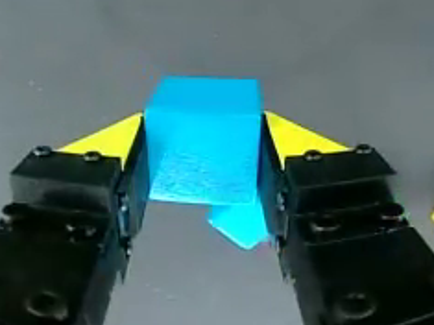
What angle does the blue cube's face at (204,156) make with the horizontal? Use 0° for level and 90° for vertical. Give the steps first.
Normal (right, down, forward): (-0.05, 0.47, -0.88)
Up: (0.01, 0.40, -0.92)
Result: 6 degrees
